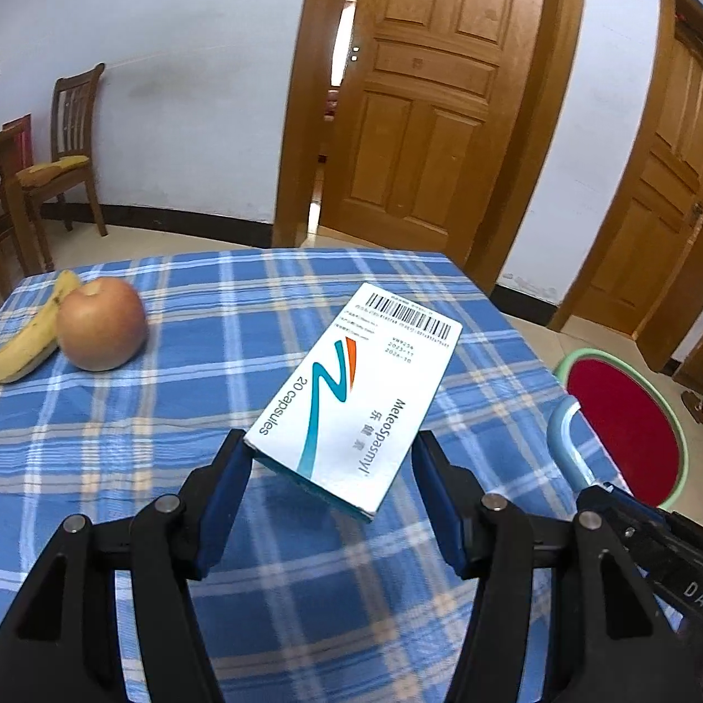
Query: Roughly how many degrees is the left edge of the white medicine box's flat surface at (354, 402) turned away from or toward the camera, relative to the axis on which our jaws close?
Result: 1° toward the camera
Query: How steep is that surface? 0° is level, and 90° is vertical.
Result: 13°
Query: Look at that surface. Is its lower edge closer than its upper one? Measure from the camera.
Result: yes
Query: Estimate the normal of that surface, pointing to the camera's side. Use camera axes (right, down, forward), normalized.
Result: x=0.07, y=-0.58, z=-0.81
